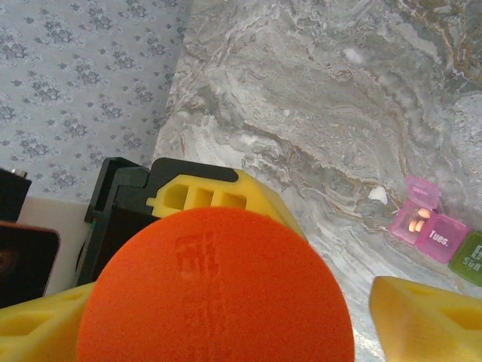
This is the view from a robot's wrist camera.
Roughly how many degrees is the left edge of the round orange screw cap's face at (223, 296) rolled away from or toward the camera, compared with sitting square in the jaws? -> 3° toward the camera
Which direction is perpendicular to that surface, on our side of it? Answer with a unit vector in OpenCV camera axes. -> x=0.03, y=-0.36, z=-0.93
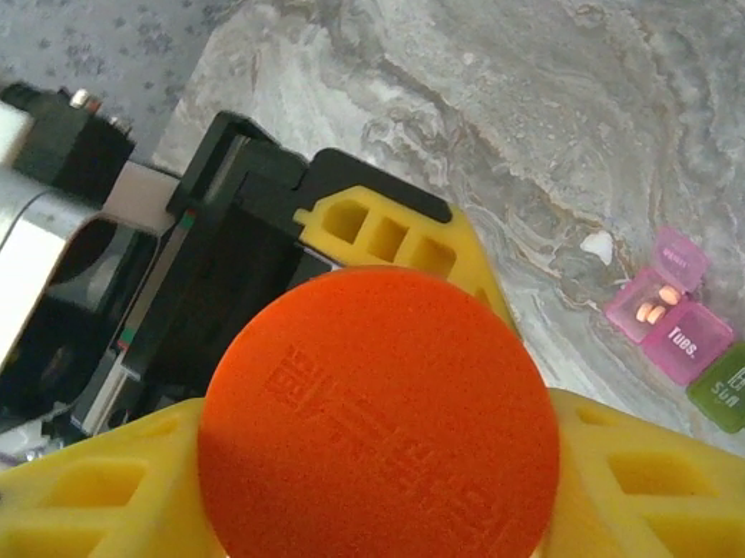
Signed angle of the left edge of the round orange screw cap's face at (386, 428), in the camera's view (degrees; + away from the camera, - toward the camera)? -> 0
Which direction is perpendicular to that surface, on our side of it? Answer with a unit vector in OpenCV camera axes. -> x=-0.03, y=0.00, z=-1.00
